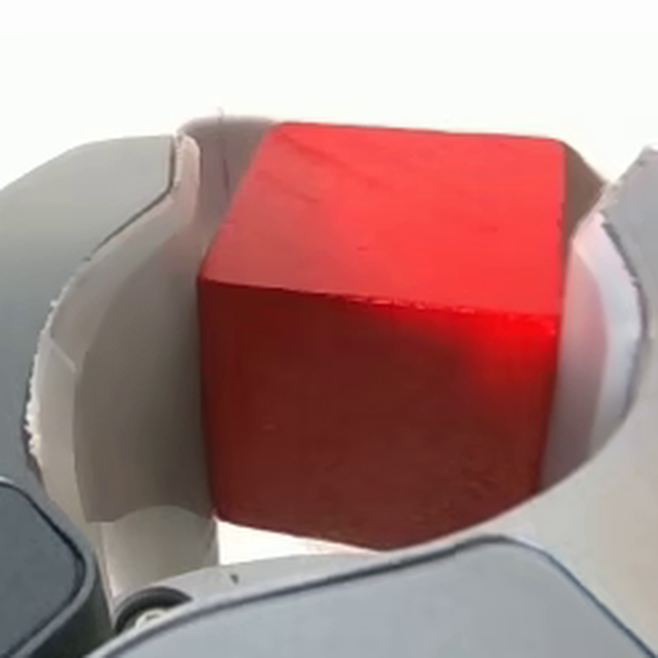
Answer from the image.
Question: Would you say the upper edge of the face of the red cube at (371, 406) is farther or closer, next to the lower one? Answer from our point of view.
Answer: closer

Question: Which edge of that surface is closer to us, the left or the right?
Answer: the right edge

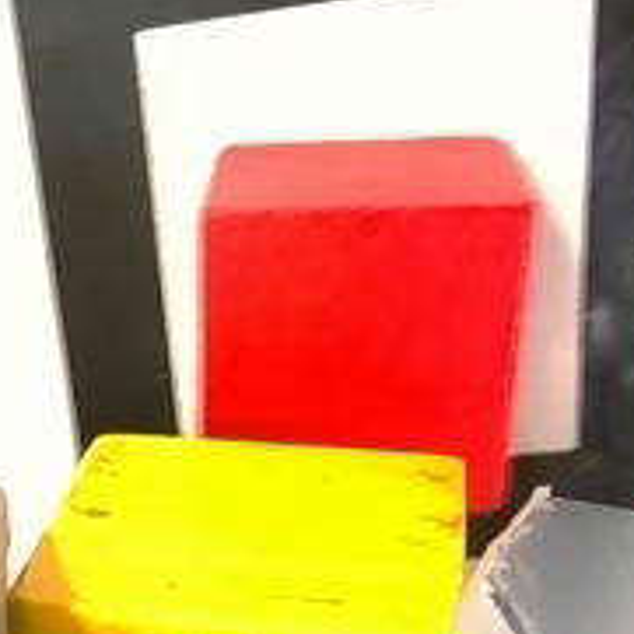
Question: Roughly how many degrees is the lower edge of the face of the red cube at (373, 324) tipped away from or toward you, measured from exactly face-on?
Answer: away from me by 17°

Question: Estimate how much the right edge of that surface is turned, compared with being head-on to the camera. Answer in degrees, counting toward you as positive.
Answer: -3

